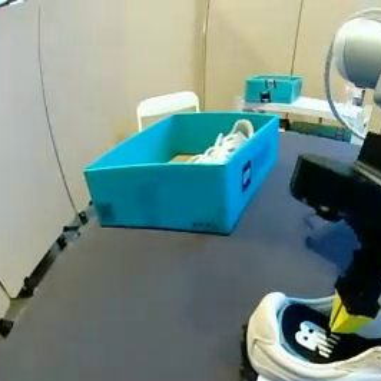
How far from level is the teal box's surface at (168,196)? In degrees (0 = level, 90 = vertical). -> 89°
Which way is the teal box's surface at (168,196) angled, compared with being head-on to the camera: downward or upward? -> down
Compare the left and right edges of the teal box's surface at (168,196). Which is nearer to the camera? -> right
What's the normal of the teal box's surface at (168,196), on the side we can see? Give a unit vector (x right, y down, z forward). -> x=-0.41, y=0.48, z=-0.78
